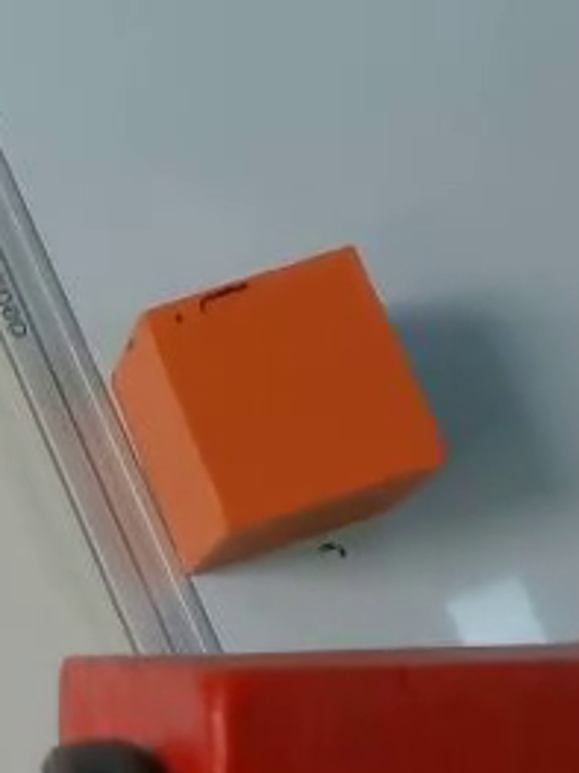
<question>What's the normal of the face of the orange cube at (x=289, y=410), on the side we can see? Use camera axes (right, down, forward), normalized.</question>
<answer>(0.04, -0.26, -0.96)</answer>
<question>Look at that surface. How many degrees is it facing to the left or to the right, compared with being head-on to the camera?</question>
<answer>3° to the right</answer>
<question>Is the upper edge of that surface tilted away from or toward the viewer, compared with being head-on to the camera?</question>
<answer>away from the viewer</answer>
